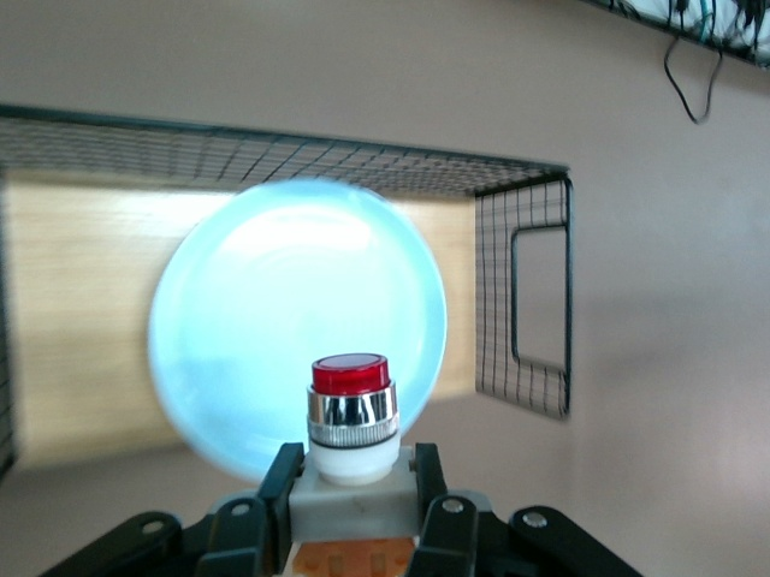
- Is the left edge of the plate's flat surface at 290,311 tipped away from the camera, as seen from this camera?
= nope
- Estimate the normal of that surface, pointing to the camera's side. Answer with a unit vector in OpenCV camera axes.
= x=0.43, y=-0.02, z=-0.90
